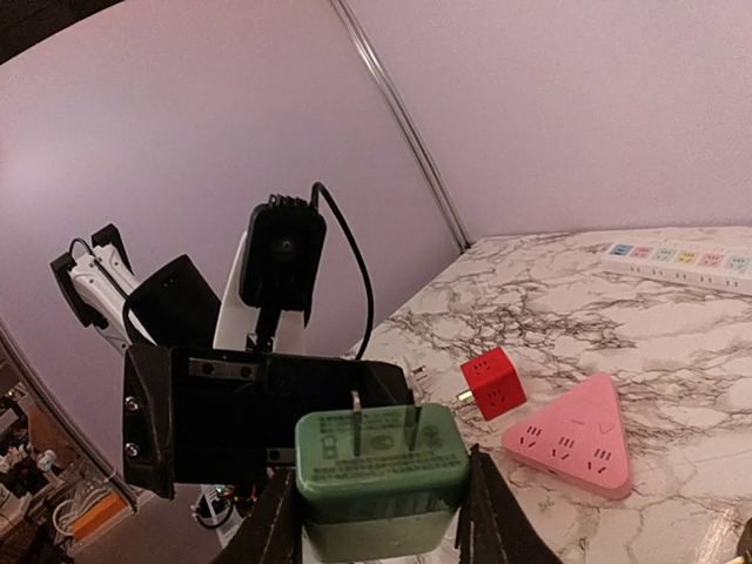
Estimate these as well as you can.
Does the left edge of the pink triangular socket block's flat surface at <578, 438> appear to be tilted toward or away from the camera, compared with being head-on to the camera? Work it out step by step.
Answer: Normal (right, down, forward): x=-0.58, y=-0.71, z=-0.39
Result: away from the camera
